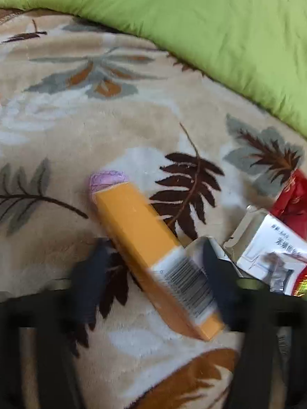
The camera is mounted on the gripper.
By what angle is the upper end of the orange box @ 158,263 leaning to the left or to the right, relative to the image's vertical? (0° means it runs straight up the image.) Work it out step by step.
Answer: Ends: upper 111,183; lower 210,339
Result: left by 32 degrees
